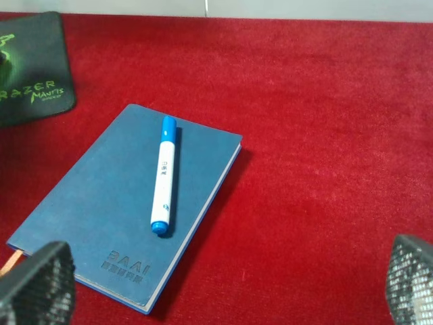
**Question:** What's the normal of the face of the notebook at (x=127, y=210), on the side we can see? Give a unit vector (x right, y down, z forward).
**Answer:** [-0.05, -0.64, -0.76]

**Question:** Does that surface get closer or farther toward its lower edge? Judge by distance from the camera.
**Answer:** closer

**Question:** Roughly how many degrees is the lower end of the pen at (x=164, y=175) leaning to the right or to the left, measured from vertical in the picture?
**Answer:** to the left by 6°

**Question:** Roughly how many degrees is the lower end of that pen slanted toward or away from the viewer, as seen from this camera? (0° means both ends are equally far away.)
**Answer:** toward the viewer by 39°

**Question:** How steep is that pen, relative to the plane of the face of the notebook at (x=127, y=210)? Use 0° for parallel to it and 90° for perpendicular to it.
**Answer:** 0°

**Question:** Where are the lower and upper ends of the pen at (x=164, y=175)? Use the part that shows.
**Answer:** (x=158, y=234) and (x=170, y=116)

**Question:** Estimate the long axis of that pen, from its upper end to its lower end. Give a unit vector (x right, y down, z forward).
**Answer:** [0.00, 0.76, -0.65]

